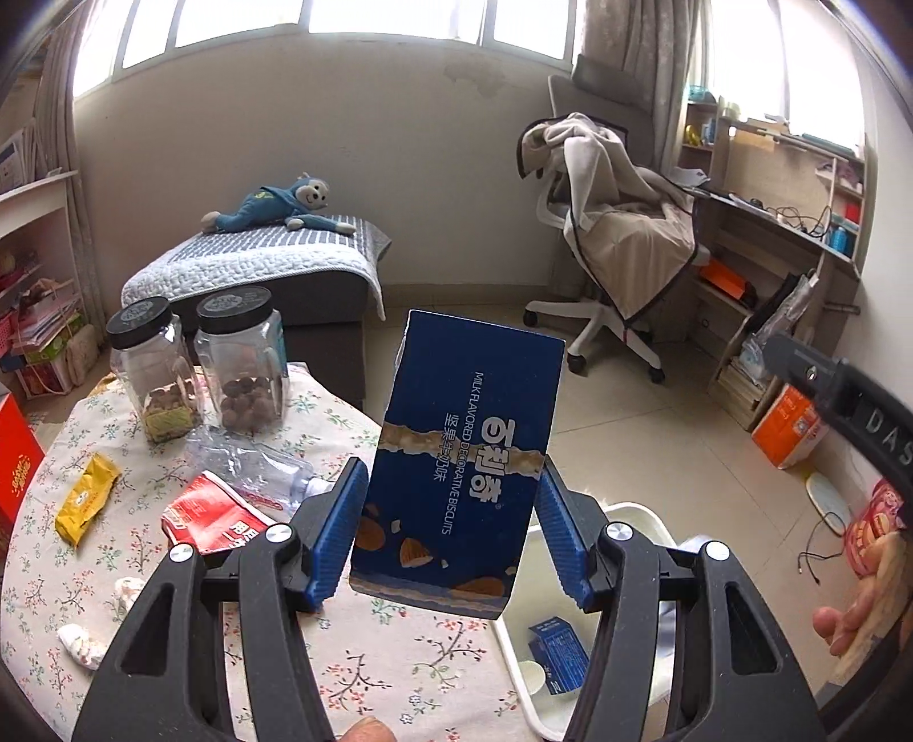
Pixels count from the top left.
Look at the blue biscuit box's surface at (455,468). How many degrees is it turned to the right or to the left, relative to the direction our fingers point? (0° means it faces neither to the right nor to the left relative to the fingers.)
Left by 3 degrees.
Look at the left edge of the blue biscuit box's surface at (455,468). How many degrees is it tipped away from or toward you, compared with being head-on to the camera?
Away by 1 degree.
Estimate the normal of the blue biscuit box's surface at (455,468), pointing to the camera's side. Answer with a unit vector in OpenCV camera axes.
(-0.02, -0.24, -0.97)
